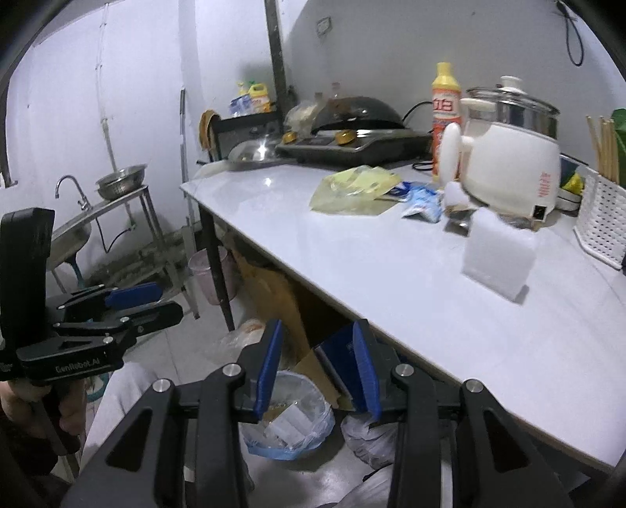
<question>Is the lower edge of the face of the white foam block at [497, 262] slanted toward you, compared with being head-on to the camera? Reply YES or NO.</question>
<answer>NO</answer>
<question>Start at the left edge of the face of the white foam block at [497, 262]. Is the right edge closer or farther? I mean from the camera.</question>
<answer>Closer.</answer>
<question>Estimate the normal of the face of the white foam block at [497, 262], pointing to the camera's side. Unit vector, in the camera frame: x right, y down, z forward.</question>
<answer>(-0.81, 0.41, -0.42)</answer>
